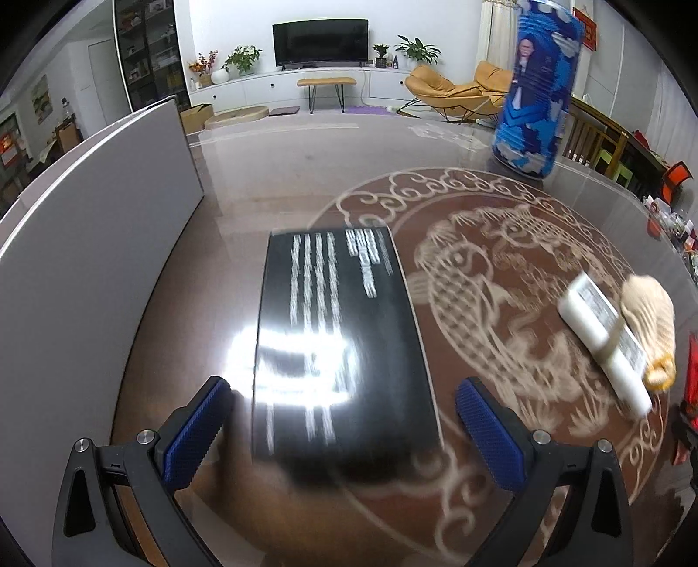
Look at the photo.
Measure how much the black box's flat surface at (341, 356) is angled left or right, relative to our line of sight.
0°

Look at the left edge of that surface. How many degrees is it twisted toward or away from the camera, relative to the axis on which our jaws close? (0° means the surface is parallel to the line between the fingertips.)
Away by 1°

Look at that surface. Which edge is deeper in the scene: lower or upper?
Upper

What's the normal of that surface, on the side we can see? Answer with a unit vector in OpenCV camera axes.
x=0.02, y=-0.63, z=-0.78

